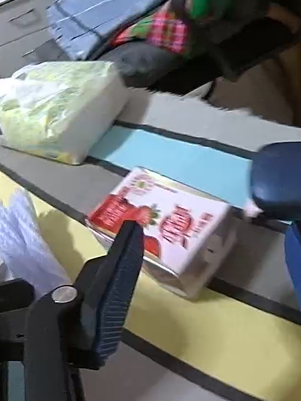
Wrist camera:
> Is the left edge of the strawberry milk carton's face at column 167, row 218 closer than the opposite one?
no
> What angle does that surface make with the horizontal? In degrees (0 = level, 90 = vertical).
1 degree
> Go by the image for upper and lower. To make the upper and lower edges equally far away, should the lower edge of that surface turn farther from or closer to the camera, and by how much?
turn it farther from the camera by 36 degrees
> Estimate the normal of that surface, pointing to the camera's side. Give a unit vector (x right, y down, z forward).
x=-0.28, y=-0.62, z=-0.74
